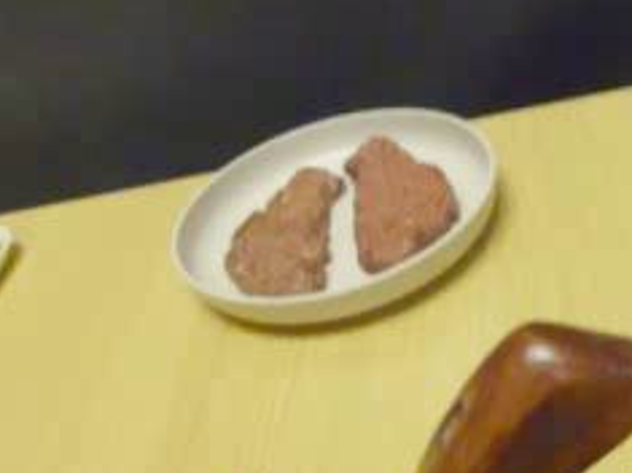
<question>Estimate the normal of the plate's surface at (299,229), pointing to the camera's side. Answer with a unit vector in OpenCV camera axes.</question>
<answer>(-0.37, -0.74, -0.56)</answer>
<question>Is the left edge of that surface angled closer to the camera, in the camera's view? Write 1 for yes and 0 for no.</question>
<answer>0</answer>
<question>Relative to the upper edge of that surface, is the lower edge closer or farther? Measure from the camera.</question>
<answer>Closer.</answer>
